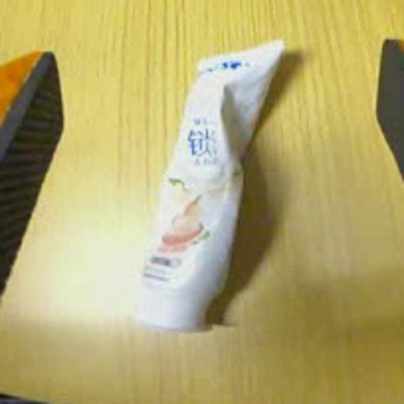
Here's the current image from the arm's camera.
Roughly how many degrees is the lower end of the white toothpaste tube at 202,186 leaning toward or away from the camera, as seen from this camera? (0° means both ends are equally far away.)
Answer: toward by 8°
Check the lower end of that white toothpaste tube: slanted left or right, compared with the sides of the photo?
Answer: left
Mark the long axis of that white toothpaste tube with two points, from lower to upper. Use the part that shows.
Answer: 159,330 and 242,35
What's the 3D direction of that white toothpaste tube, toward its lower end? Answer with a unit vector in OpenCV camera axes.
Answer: [-0.22, 0.97, -0.11]
